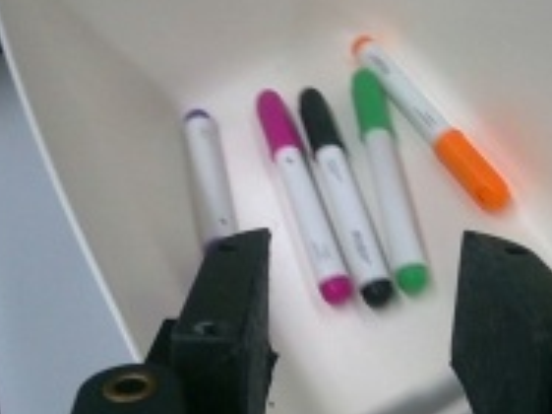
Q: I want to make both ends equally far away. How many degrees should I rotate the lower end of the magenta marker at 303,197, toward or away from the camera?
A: Turn it 36° away from the camera
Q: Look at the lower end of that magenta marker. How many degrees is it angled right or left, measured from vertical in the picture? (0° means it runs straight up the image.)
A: 20° right
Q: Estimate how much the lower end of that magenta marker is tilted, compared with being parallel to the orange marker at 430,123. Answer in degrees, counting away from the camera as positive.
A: -2
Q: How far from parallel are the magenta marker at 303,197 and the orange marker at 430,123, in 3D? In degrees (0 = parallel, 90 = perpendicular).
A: 11°
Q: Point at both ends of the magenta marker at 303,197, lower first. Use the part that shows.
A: 341,302 and 264,91
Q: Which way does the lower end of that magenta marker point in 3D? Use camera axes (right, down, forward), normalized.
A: [0.26, 0.78, -0.57]
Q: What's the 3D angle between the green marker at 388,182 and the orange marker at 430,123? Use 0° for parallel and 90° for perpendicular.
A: 20°
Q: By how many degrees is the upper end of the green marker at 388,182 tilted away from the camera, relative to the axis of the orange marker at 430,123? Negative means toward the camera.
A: 2
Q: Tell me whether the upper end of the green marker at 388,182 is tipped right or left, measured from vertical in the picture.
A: Left
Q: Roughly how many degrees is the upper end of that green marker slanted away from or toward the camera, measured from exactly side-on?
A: 33° away
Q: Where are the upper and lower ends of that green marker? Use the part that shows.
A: 361,69 and 415,294
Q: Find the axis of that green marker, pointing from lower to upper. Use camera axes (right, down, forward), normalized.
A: [-0.11, -0.84, 0.52]
